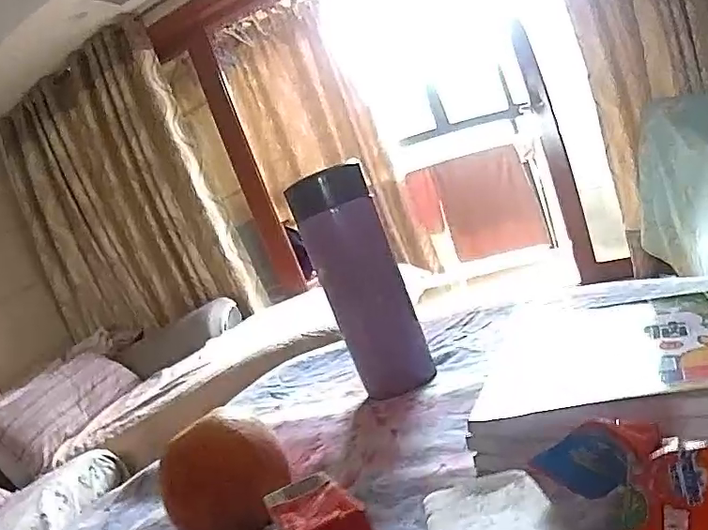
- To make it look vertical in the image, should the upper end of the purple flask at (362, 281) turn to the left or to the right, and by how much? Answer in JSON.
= {"turn": "right", "degrees": 20}
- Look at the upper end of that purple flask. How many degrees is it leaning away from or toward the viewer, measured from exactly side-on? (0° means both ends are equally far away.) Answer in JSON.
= {"direction": "toward", "degrees": 5}
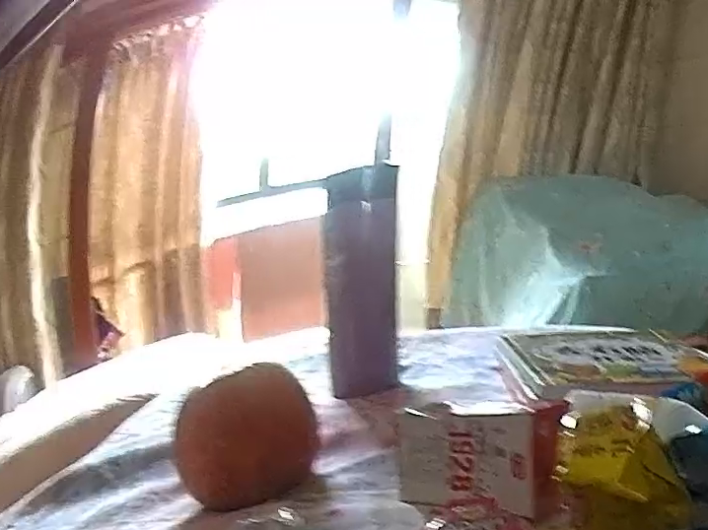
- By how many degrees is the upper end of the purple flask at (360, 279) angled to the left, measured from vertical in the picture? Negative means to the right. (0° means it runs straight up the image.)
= -1
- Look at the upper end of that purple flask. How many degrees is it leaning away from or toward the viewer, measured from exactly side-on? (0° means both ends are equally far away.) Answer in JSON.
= {"direction": "toward", "degrees": 2}
